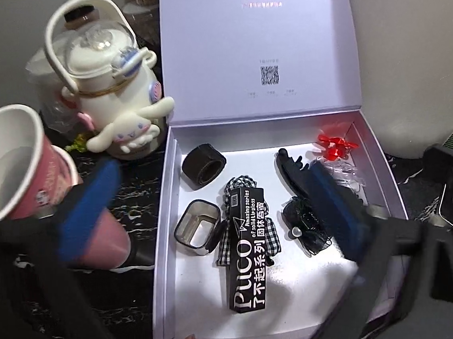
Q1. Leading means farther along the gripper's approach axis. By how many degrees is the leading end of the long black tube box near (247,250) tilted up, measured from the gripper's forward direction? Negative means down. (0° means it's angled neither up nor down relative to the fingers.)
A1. 39

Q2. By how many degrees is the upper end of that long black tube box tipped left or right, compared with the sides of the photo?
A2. 0°

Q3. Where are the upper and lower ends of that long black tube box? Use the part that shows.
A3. (246,187) and (246,312)

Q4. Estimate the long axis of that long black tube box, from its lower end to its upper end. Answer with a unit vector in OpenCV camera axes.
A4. [-0.01, -0.96, 0.29]

